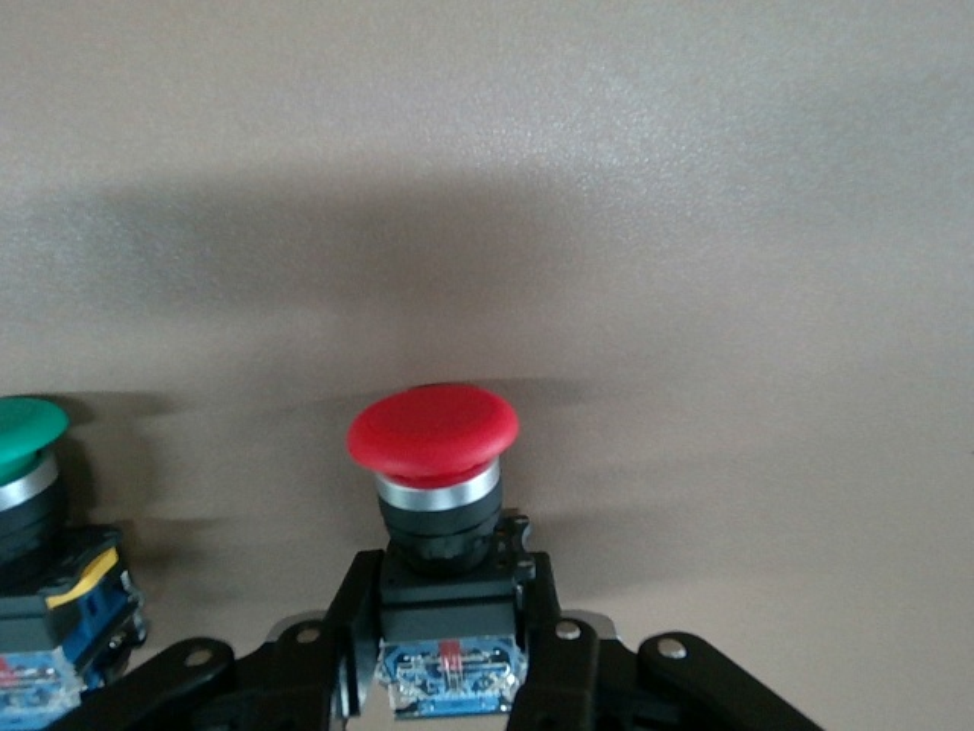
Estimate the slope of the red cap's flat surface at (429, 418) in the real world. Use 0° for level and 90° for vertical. 77 degrees.
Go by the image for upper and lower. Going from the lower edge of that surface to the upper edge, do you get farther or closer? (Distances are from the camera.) Farther.
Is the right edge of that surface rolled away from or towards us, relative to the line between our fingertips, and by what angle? 2 degrees towards.
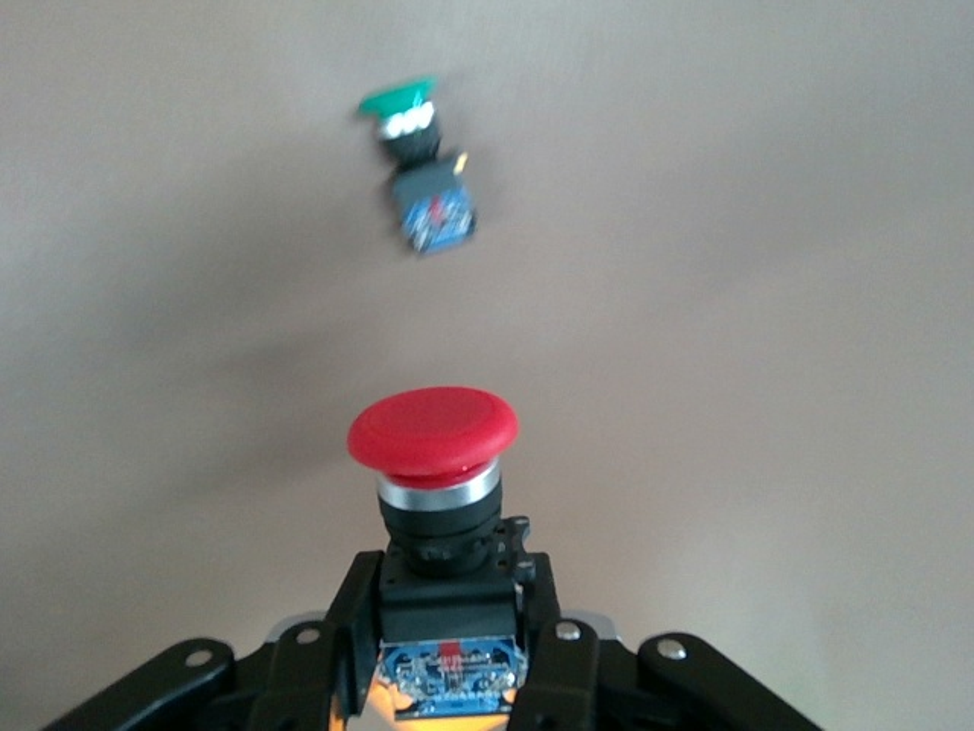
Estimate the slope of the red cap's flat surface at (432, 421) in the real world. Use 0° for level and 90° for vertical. 89 degrees.
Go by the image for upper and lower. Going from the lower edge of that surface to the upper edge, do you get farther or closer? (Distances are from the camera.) Farther.
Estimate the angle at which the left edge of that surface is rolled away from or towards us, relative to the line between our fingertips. 3 degrees away.
